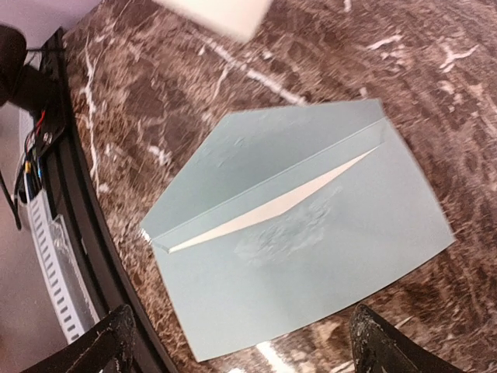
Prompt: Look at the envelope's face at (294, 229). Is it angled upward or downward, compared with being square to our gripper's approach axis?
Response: up

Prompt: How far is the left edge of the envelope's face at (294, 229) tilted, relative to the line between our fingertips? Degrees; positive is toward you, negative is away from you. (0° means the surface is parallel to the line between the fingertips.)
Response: -15

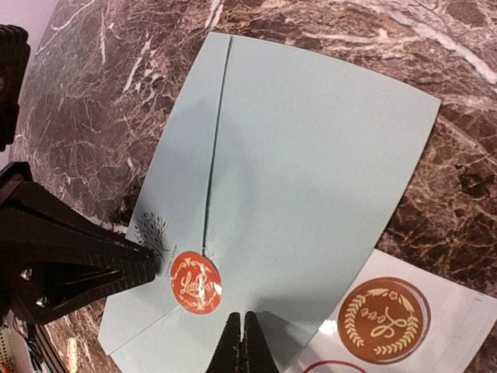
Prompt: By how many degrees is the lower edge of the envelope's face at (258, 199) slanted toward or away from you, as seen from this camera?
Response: 2° toward

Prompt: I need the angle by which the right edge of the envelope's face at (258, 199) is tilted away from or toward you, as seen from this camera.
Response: 26° toward

